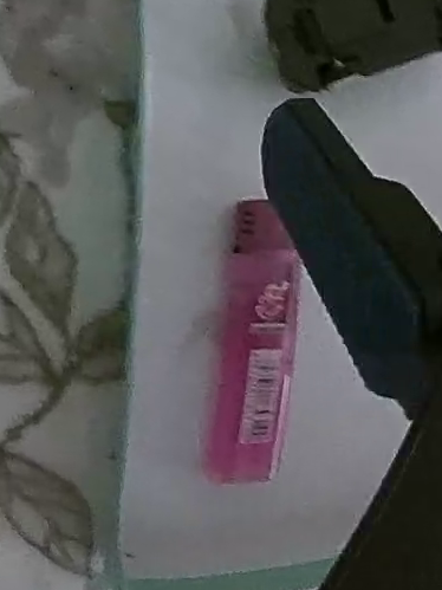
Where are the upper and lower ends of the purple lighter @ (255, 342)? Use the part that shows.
(262, 199) and (239, 483)
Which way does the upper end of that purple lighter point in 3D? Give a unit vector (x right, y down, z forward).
[0.03, -1.00, -0.01]
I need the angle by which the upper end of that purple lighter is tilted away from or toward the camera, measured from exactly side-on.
5° toward
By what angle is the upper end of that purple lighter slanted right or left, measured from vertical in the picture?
5° right
